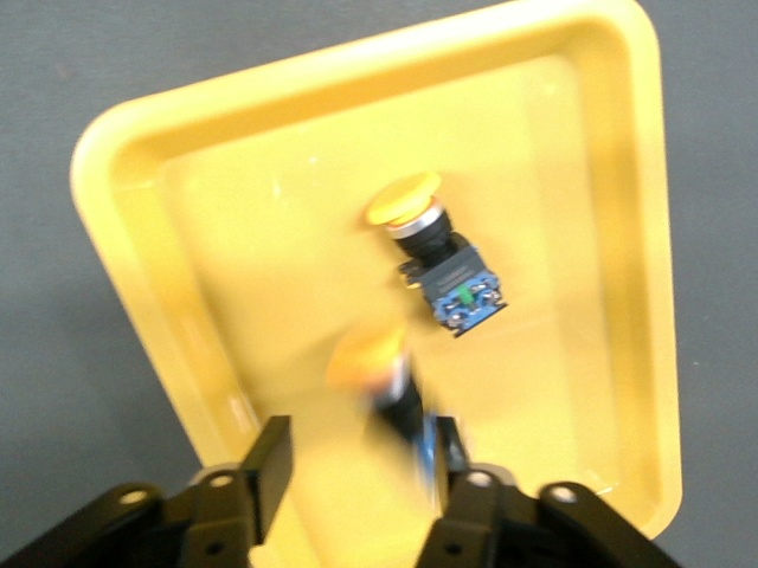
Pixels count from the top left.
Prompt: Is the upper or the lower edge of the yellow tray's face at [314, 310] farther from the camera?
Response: the lower edge

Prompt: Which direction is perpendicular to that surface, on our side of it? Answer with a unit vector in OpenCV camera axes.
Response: (0.13, 0.30, -0.94)

